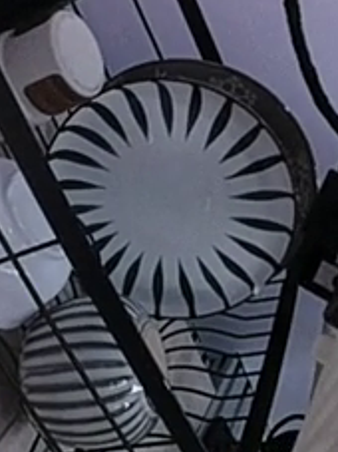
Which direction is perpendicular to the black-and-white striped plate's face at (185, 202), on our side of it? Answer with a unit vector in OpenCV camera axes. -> x=-0.22, y=0.41, z=-0.89
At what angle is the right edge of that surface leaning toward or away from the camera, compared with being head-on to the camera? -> 12 degrees toward
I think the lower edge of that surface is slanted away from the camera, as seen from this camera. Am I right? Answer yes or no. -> yes
